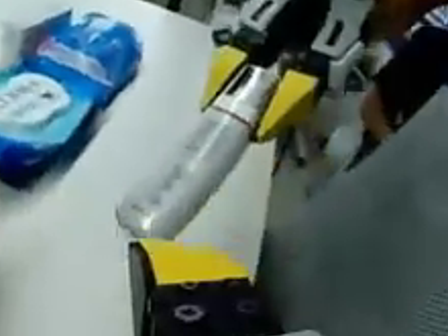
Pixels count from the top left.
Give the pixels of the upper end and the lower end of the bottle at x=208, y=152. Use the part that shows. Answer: x=273, y=60 and x=137, y=239
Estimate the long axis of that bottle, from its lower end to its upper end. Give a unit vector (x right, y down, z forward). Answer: [0.51, -0.70, 0.49]
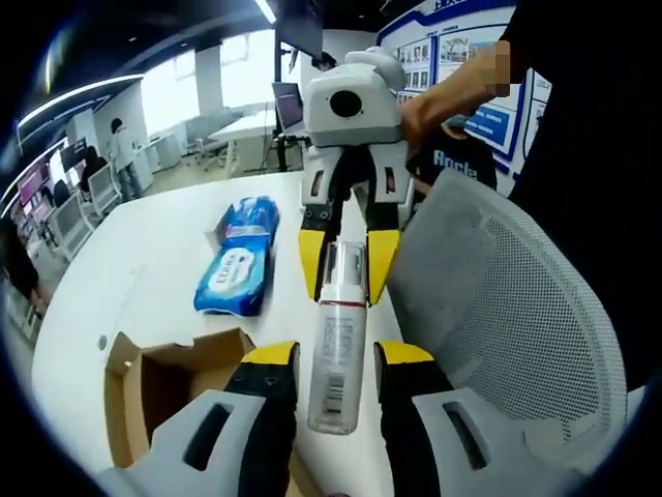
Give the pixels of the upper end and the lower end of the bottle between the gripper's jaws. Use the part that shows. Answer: x=345, y=242 and x=334, y=434
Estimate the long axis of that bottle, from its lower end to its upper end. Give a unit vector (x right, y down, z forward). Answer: [0.07, -0.89, 0.45]
